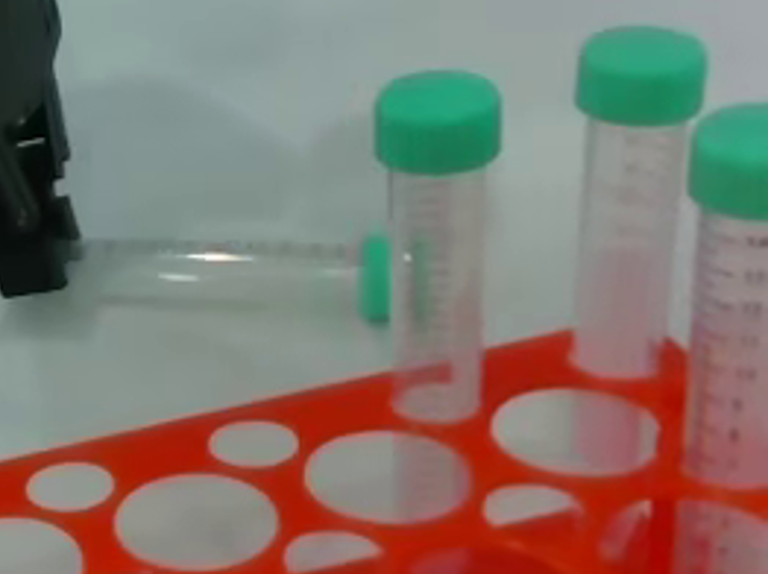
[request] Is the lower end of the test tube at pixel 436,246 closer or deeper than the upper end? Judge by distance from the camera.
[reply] deeper
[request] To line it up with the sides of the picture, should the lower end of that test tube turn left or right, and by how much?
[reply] 0 degrees
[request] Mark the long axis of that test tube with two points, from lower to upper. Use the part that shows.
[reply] 436,422 and 437,71
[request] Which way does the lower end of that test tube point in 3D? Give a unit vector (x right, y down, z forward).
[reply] x=0.01, y=0.77, z=0.64
